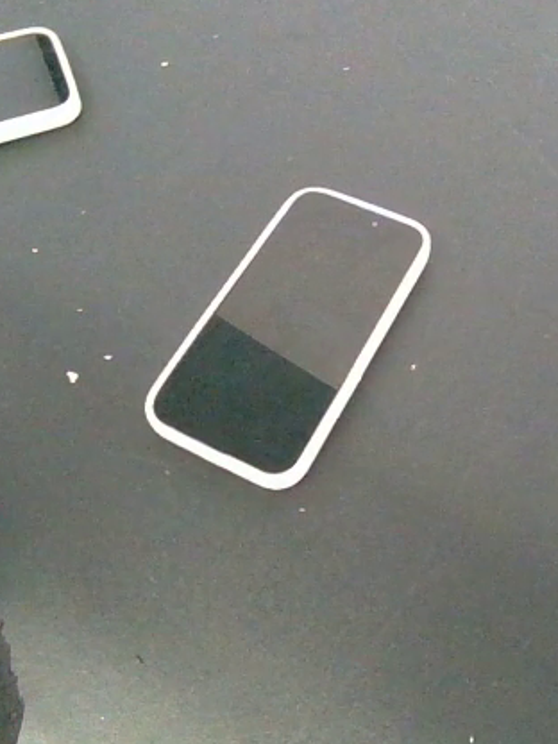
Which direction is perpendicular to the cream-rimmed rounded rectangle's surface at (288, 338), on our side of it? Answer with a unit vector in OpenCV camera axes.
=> (-0.07, -0.51, -0.86)
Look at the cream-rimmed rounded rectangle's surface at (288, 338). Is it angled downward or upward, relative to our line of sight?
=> upward
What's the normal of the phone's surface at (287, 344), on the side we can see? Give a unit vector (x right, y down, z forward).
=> (-0.07, -0.51, -0.86)
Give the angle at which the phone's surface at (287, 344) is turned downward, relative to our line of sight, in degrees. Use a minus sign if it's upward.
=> -33
